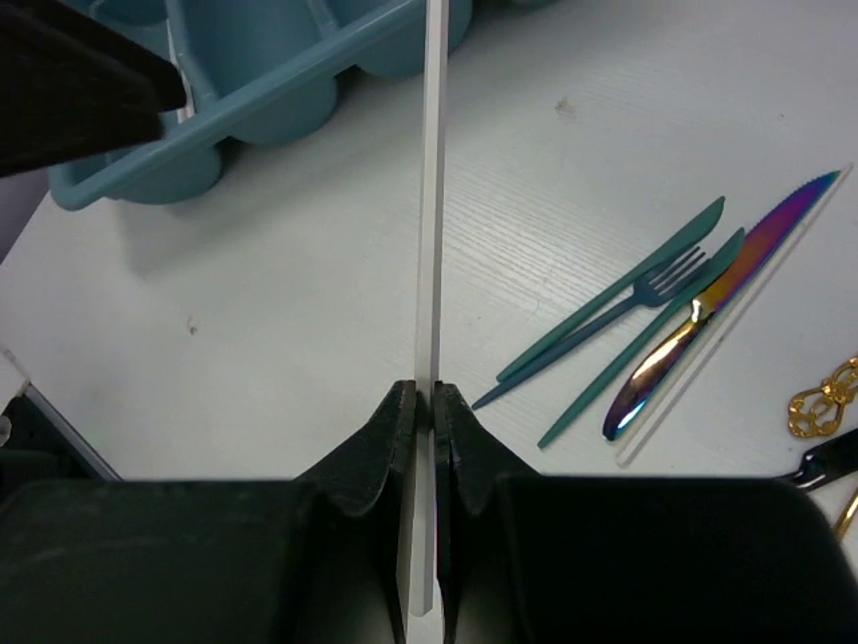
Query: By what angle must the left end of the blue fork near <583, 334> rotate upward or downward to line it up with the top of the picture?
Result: Turn it 33 degrees up.
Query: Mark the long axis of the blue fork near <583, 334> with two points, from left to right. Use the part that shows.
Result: <472, 407> and <705, 253>
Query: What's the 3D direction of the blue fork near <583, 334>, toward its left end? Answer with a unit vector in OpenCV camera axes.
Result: x=-0.81, y=0.56, z=0.13
